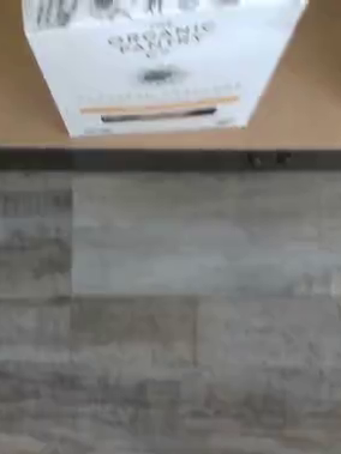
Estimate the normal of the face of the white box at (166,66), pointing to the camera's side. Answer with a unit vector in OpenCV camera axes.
[0.08, 0.99, -0.14]
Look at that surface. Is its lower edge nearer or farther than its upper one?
Farther.
